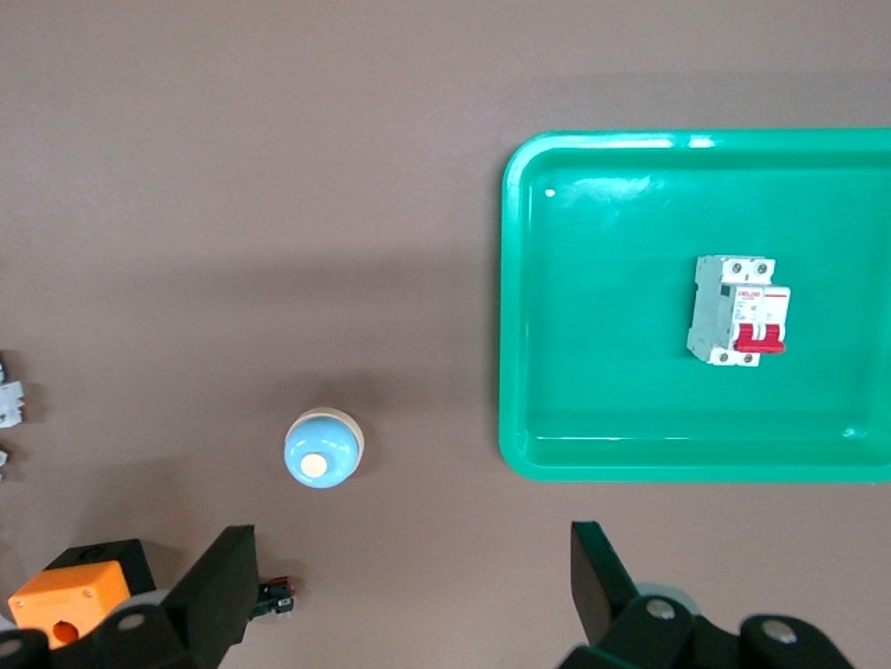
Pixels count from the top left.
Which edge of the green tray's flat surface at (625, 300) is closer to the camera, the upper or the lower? the upper edge
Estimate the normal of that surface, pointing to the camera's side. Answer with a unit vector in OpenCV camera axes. [-0.03, 0.23, -0.97]
